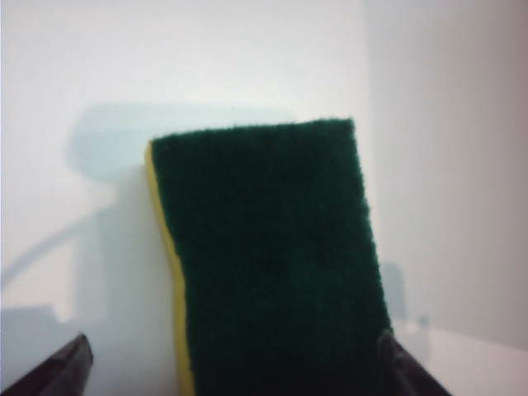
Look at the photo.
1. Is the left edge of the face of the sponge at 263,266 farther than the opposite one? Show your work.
Normal (right, down, forward): [0.34, -0.08, -0.94]
Result: no
